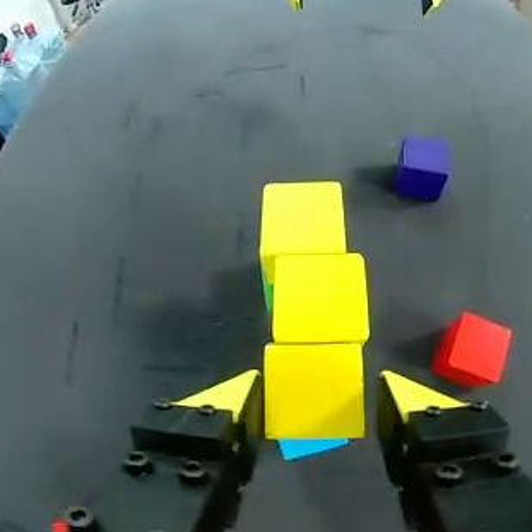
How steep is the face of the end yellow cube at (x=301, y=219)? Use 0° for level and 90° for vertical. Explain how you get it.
Normal (right, down, forward): x=-0.11, y=-0.41, z=-0.91
Up: x=-0.13, y=-0.41, z=-0.90
Result: 1 degree
